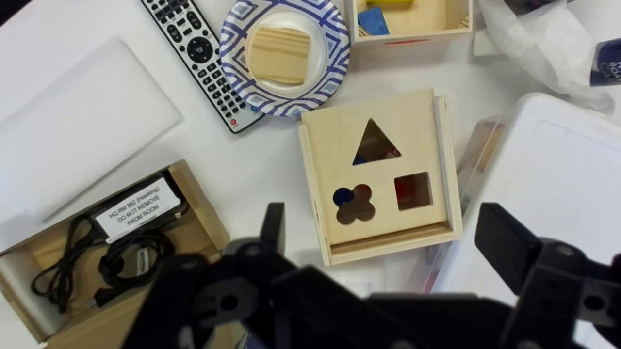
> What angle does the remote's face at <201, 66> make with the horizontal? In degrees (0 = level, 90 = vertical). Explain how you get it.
Normal (right, down, forward): x=0.03, y=0.15, z=-0.99
Up: x=0.04, y=0.15, z=-0.99
Result: 1°
